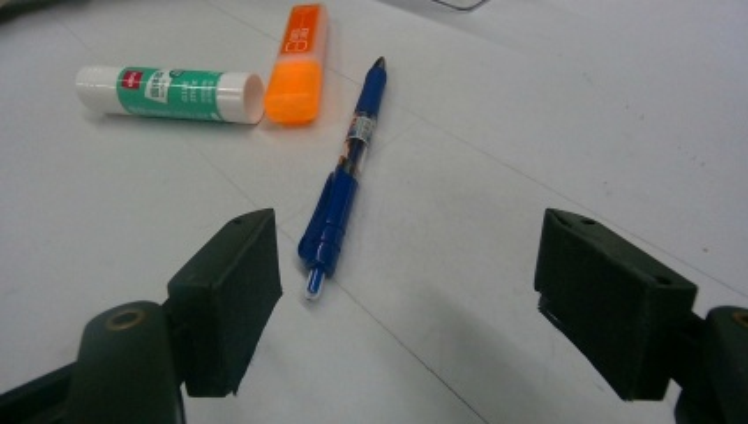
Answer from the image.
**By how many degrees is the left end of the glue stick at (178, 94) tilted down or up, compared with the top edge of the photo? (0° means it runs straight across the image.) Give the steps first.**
Ends: left (76, 88); right (263, 100)
Result: 4° up

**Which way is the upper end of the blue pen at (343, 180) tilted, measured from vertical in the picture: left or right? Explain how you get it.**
Ends: upper (383, 58); lower (305, 298)
Result: Right

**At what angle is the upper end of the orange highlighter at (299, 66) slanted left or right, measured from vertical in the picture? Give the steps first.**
Ends: upper (314, 1); lower (286, 125)
Result: 13° right

